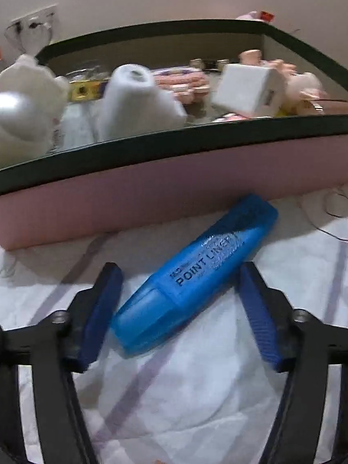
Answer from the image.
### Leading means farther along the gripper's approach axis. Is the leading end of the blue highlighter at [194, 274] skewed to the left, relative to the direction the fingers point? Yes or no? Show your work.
Ends: right [265, 199]; left [118, 344]
Axis, left to right (right, down, forward): (0.71, -0.62, 0.34)
Fingers: (0.00, -0.38, 0.93)
Result: No

